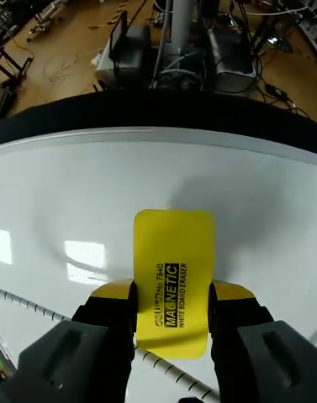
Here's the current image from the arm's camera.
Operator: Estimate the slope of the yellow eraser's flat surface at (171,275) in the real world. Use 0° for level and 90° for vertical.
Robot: 11 deg.
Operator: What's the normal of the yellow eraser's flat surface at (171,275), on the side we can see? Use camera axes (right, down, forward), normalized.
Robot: x=-0.03, y=-0.23, z=-0.97
